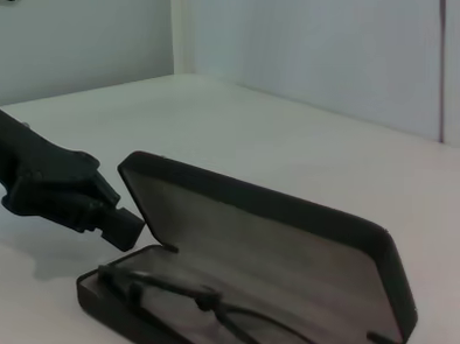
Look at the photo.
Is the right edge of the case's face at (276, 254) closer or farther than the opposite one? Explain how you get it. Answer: Normal (right, down, forward): [-0.60, 0.61, -0.52]
Result: Closer
